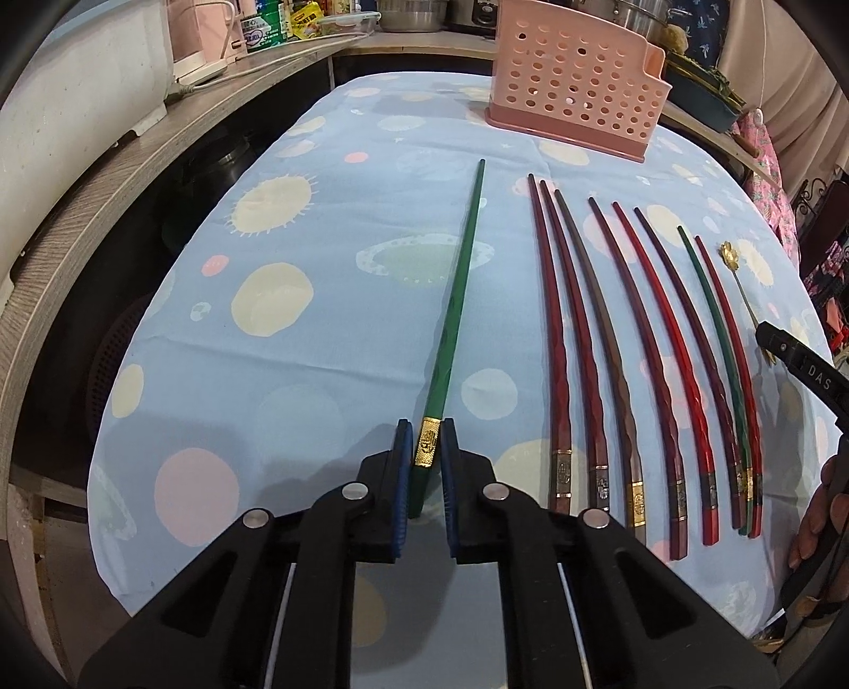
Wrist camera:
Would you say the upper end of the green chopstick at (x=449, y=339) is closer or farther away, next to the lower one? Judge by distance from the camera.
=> Farther away.
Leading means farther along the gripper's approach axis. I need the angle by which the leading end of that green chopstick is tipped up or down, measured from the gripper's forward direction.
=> Up by 46 deg.
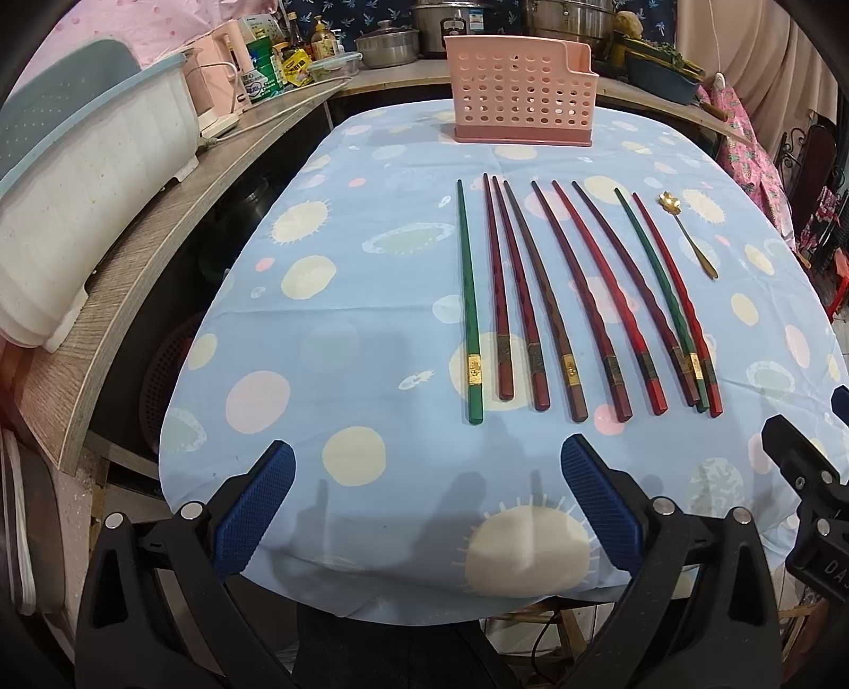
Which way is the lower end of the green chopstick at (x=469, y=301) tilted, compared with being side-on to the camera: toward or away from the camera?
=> Toward the camera.
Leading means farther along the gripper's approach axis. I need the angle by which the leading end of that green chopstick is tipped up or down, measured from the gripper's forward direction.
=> Up by 41 deg.
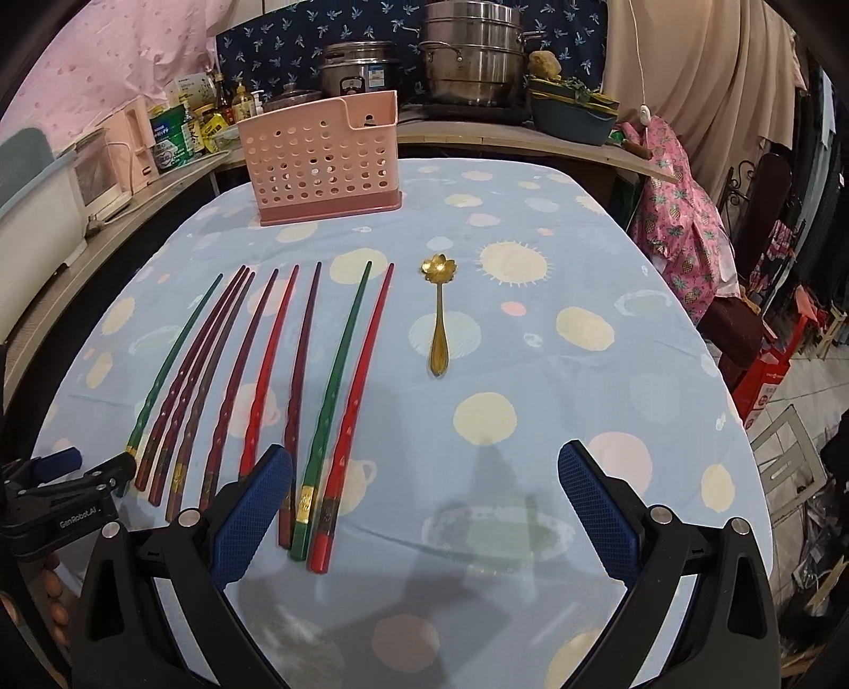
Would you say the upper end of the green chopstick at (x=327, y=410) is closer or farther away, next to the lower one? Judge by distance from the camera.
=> Farther away.
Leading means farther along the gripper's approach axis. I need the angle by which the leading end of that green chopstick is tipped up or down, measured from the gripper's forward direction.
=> Up by 35 deg.
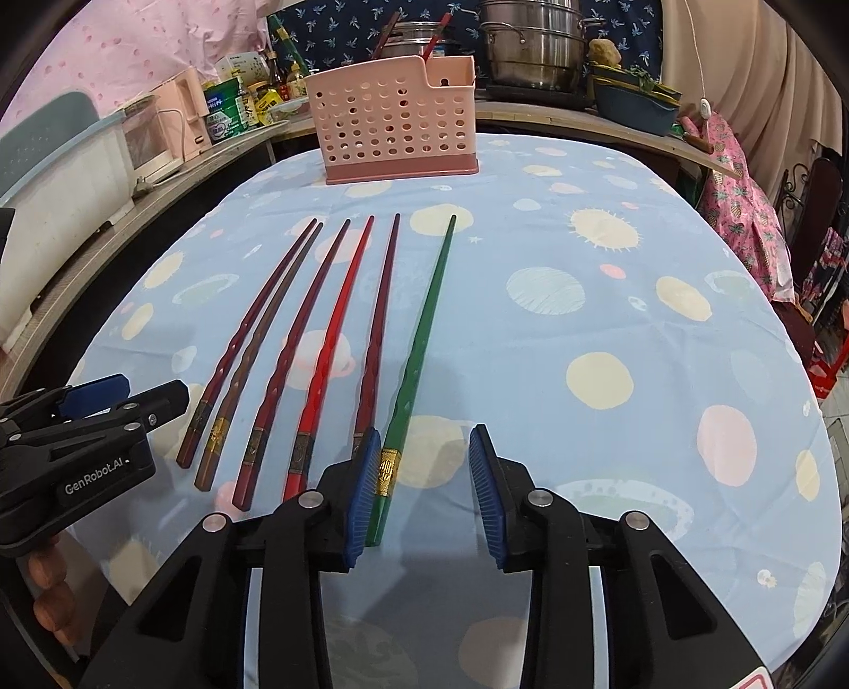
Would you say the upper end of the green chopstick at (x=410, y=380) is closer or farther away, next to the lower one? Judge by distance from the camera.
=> Farther away.
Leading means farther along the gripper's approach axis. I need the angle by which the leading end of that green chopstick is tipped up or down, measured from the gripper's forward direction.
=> Up by 36 deg.
